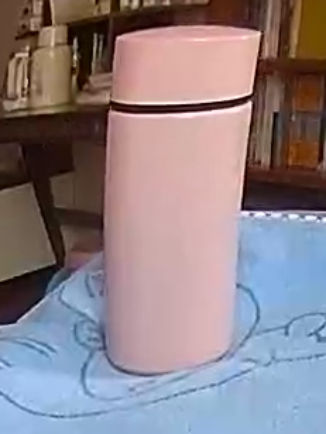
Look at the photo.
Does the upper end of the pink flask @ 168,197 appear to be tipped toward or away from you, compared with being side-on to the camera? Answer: Toward.
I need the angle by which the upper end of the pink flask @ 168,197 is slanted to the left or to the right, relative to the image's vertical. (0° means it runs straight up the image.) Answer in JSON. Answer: {"direction": "right", "degrees": 1}
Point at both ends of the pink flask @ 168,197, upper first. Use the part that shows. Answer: 178,25 and 170,371
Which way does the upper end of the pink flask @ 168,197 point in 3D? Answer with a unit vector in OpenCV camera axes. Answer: x=-0.05, y=-0.96, z=-0.29
